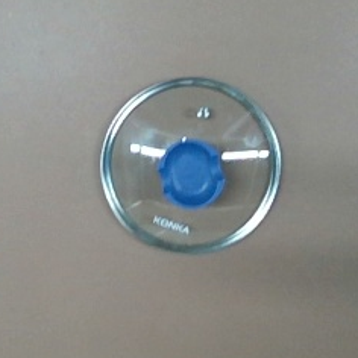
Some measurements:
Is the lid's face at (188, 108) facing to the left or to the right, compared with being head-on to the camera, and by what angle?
To the right by 2°.
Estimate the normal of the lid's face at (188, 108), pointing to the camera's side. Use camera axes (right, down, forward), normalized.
(0.02, 0.13, -0.99)
